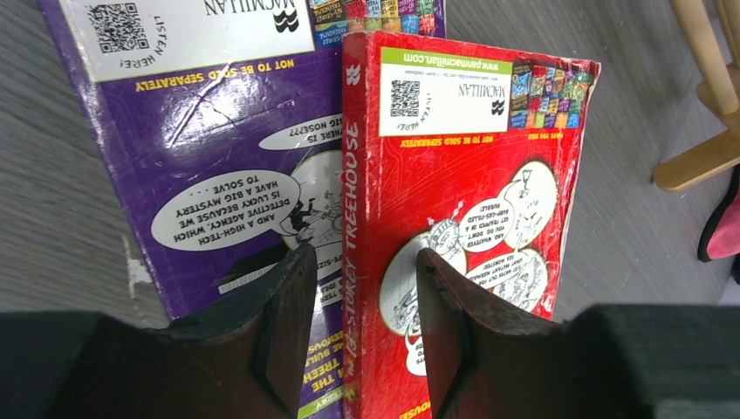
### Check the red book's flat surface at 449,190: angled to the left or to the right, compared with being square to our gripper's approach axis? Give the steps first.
Normal (right, down, forward): (0.53, 0.23, -0.81)
Fingers: (0.00, -0.76, 0.65)
Result: right

